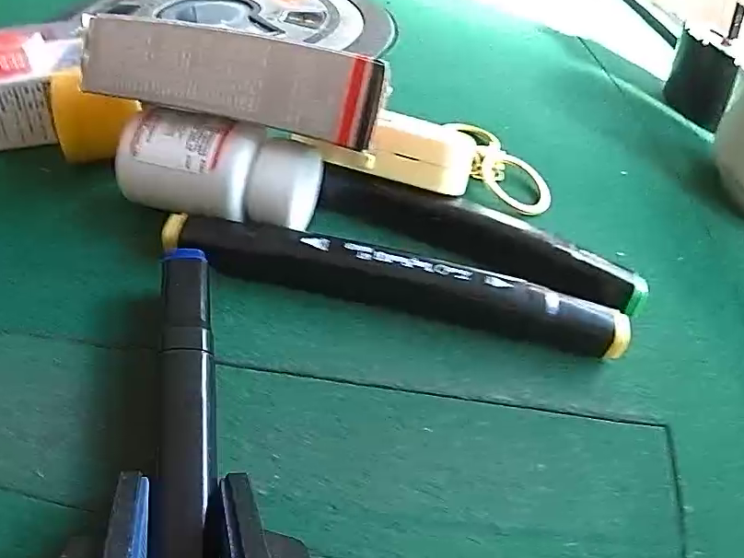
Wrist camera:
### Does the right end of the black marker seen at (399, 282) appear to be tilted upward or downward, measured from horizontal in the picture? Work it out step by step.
Ends: right (629, 342); left (162, 236)
Result: Downward

